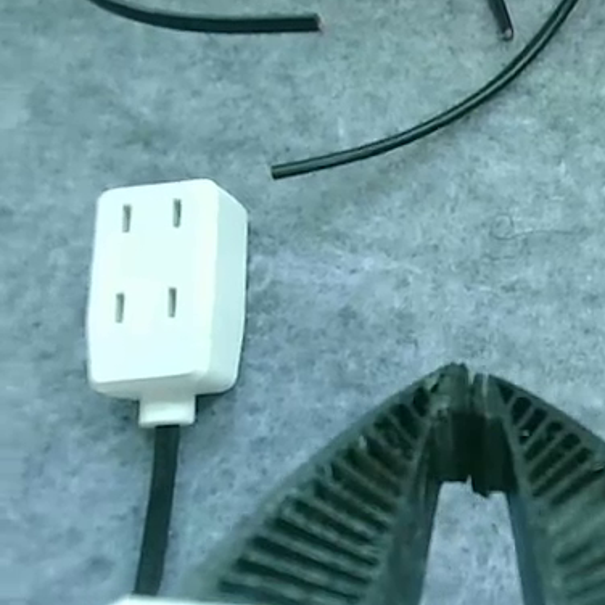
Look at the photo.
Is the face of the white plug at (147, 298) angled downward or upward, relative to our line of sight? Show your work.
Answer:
Normal (right, down, forward): x=-0.31, y=-0.25, z=-0.92
Result: Up
